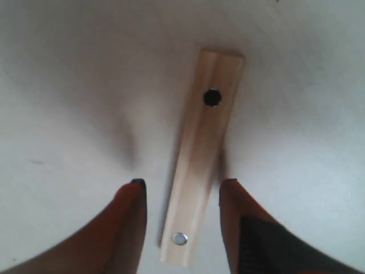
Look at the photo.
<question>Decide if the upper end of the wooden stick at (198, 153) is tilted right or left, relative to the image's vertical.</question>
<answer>Right.</answer>
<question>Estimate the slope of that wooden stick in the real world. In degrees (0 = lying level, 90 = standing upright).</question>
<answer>2 degrees.</answer>
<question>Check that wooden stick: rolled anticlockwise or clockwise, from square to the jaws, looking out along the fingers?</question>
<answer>Clockwise.</answer>
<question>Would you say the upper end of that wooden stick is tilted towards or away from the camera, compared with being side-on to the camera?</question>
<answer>Towards.</answer>
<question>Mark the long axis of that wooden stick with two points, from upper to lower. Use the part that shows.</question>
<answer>(220, 51) and (173, 264)</answer>
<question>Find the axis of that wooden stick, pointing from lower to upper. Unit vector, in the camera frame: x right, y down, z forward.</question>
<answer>[0.18, -0.91, -0.37]</answer>
